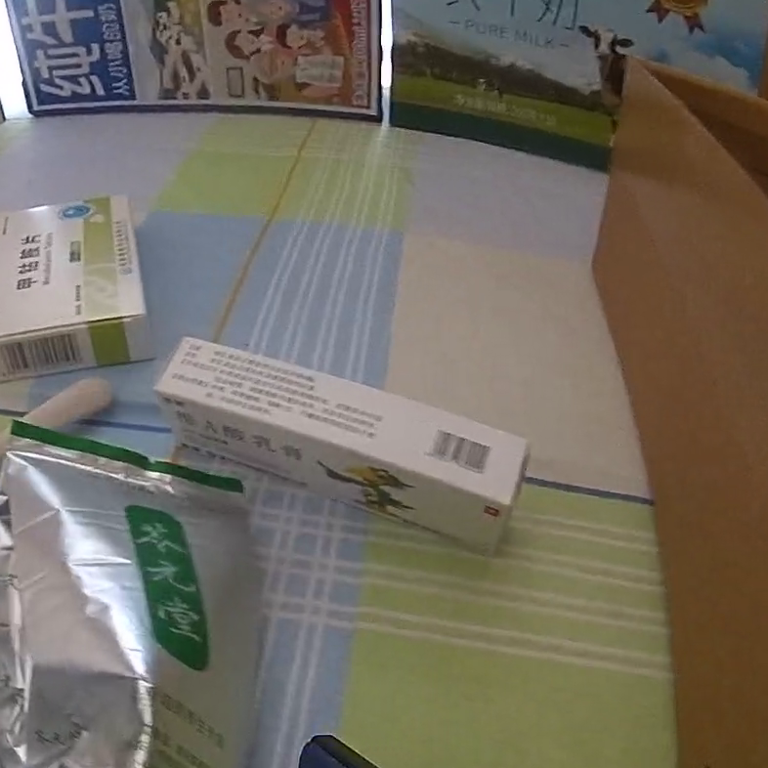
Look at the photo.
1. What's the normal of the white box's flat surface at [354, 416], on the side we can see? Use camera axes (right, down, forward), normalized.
(0.04, -0.62, -0.79)
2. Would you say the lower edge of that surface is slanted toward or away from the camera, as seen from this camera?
Toward the camera.
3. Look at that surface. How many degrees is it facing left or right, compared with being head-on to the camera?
Right by 1 degree.
